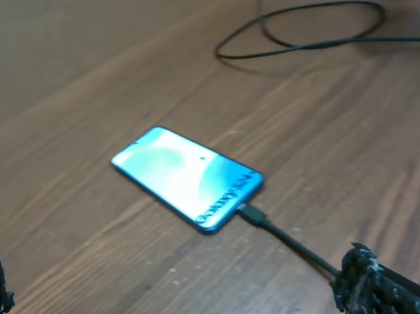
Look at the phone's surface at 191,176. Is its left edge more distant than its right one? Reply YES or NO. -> YES
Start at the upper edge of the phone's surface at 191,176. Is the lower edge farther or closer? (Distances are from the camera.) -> closer
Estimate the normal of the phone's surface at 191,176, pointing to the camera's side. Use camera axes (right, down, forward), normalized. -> [-0.22, -0.73, -0.65]
